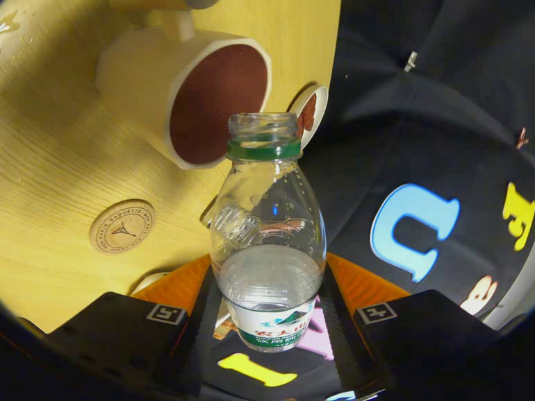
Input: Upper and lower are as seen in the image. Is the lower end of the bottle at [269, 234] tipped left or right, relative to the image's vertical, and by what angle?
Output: Right by 3 deg.
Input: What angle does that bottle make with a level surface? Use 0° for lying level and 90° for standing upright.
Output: 28 deg.
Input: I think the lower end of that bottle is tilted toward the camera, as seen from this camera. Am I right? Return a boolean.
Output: False
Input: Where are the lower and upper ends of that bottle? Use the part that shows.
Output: [276, 352] and [264, 112]
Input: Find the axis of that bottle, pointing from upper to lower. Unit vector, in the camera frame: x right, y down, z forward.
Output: (0.04, 0.98, 0.18)
